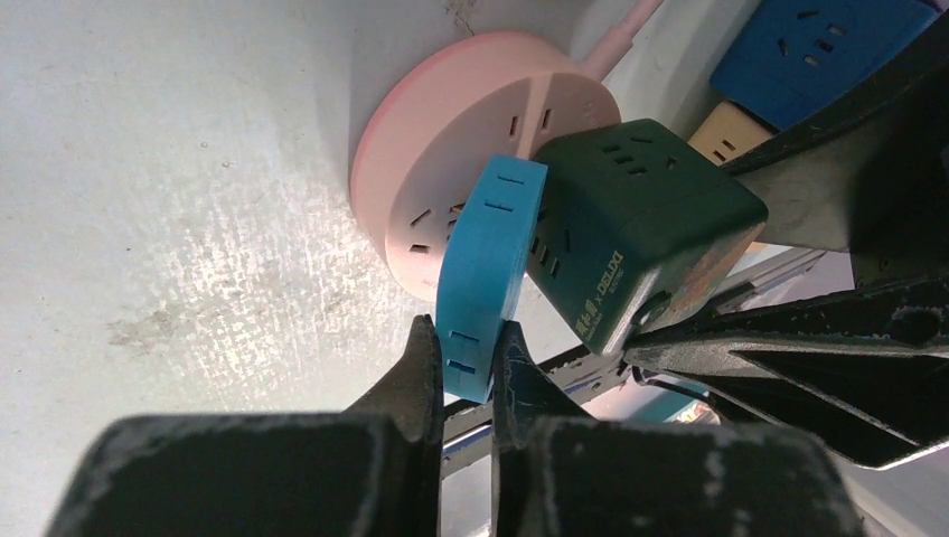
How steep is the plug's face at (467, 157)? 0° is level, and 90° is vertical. 1°
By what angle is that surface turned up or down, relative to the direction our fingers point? Down by 3°
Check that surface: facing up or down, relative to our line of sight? Down
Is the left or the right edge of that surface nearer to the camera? Left
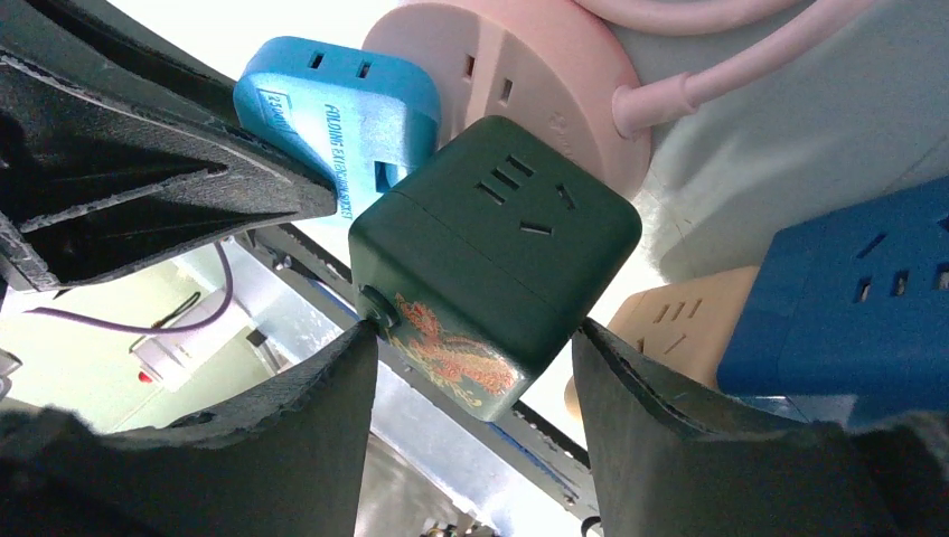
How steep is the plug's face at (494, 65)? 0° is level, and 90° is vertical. 11°
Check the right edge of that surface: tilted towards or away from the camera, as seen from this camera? Towards
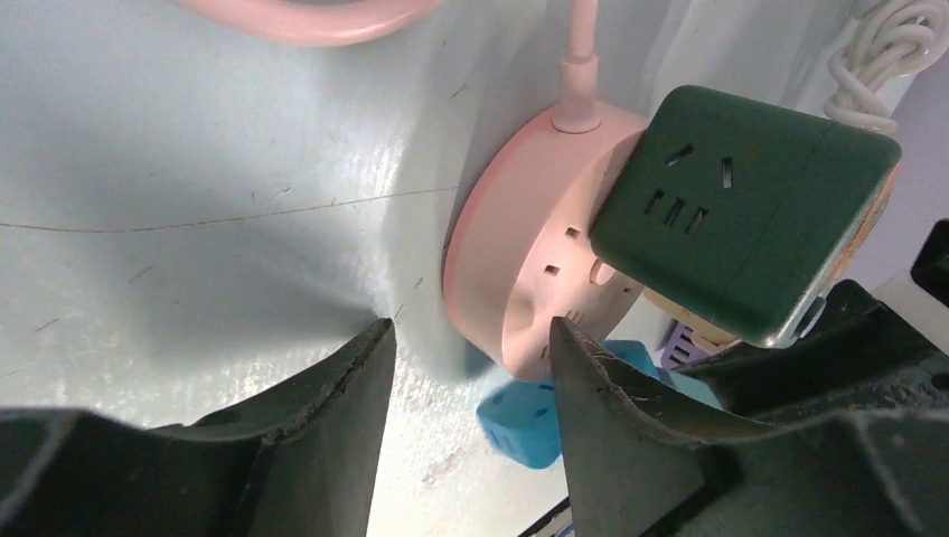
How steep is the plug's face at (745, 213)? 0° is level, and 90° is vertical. 88°
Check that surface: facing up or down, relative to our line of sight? Up
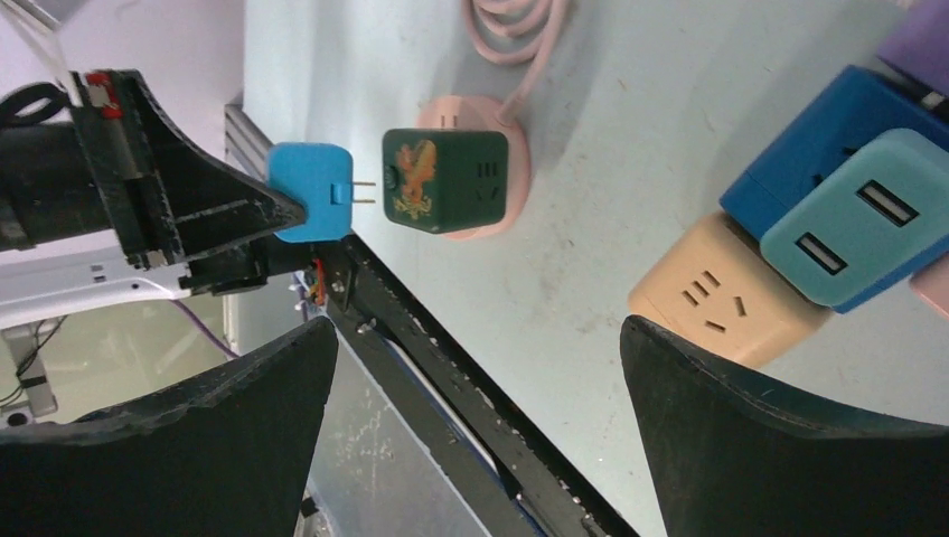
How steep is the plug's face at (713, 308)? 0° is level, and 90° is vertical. 3°
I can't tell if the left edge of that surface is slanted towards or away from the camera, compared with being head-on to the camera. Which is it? Away
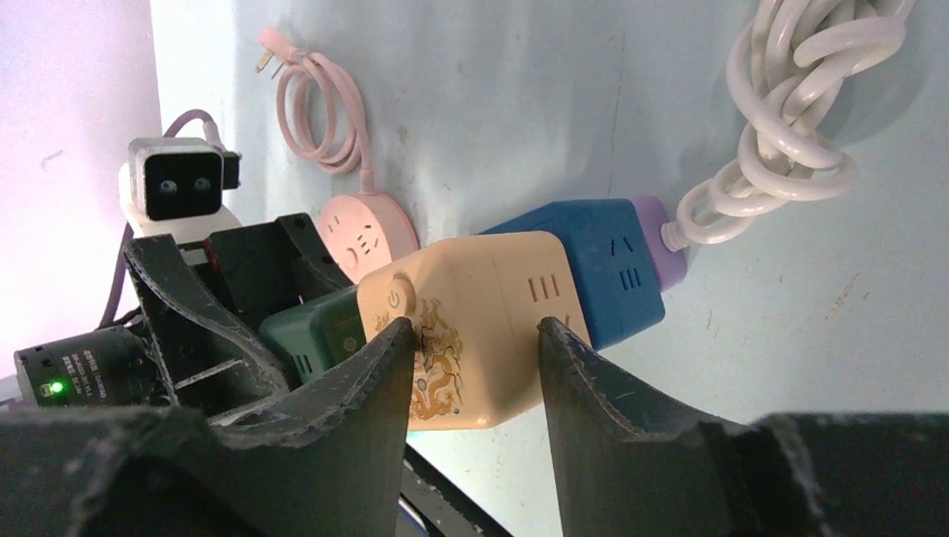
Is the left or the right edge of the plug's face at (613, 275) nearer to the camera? Left
